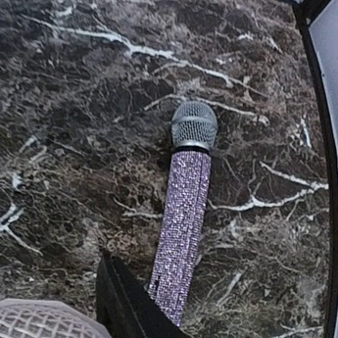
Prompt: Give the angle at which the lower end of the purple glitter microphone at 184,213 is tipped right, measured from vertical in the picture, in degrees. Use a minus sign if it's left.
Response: -10

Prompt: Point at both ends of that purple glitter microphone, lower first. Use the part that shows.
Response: 159,322 and 197,102

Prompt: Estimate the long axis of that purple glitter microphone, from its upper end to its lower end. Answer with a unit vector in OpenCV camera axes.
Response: x=-0.13, y=0.96, z=-0.24

